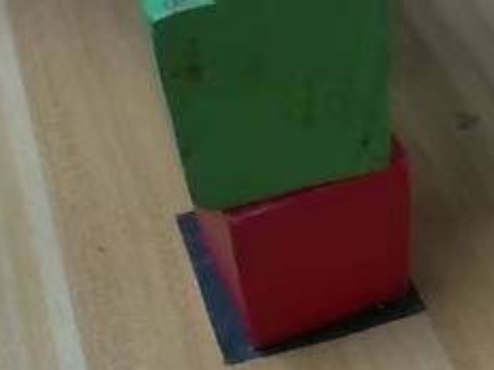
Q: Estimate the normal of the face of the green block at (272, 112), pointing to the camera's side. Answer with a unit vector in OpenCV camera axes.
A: [0.25, 0.58, -0.77]
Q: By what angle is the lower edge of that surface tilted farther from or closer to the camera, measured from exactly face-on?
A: 33° farther
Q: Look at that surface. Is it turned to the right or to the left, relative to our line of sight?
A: right
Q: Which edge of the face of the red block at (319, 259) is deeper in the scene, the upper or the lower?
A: lower
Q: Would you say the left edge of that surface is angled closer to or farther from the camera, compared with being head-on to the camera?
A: closer
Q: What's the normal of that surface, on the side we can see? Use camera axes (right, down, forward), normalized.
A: [0.31, 0.56, -0.77]
